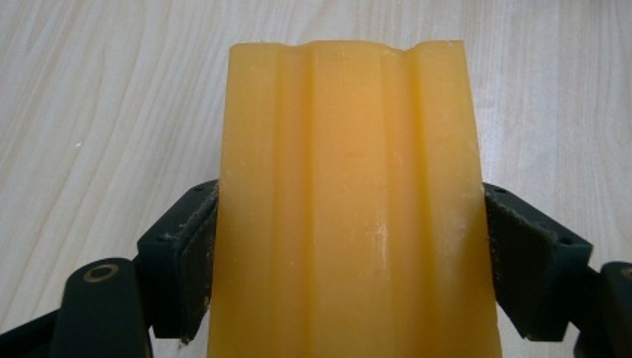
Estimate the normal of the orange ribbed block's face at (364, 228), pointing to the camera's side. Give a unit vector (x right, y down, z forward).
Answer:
x=0.00, y=-0.25, z=-0.97
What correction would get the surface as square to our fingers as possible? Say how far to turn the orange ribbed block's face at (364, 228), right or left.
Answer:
0°
